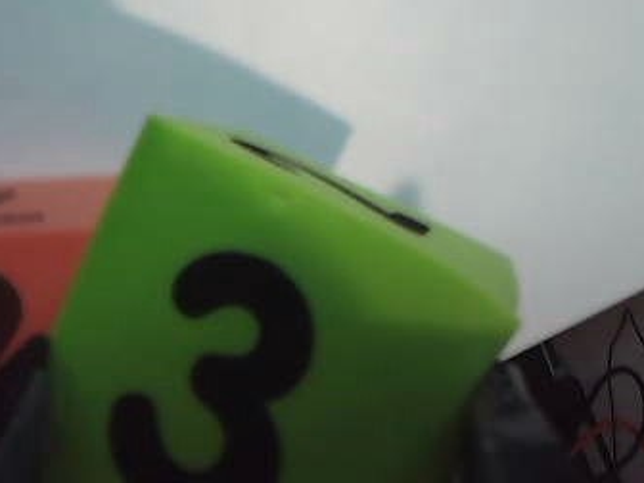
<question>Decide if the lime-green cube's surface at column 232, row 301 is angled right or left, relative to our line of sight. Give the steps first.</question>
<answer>Normal (right, down, forward): [-0.19, -0.03, -0.98]
Result: left</answer>
